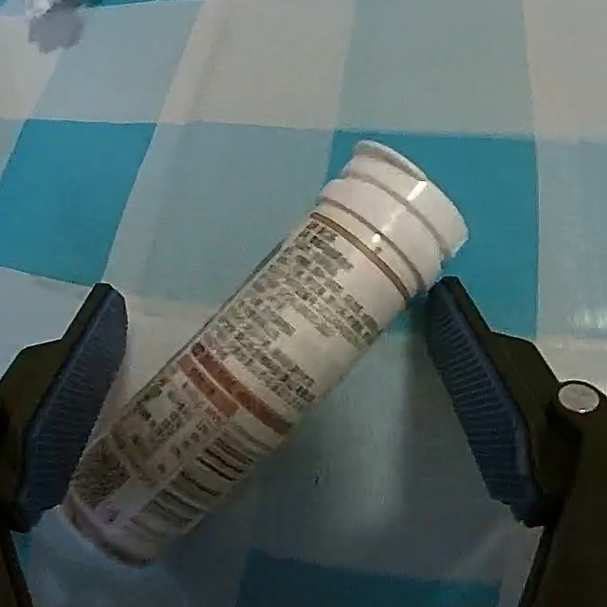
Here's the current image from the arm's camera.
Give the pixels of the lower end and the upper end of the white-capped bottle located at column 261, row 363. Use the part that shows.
column 91, row 542 and column 420, row 169
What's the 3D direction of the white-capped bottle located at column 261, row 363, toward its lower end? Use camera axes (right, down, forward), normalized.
x=-0.64, y=0.77, z=-0.07
